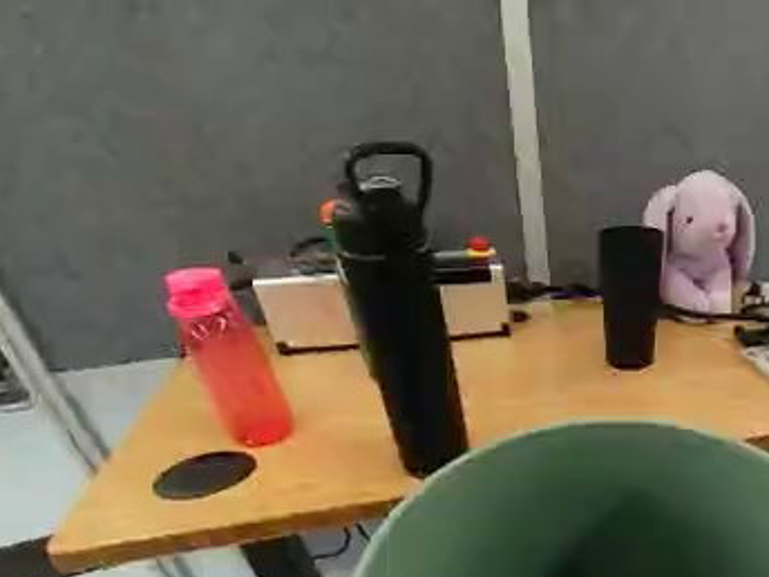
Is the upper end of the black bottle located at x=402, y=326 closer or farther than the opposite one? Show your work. Ends: upper x=362, y=143; lower x=436, y=473
Axis, lower to upper (right, down, forward): [-0.15, -0.96, -0.26]
Result: closer
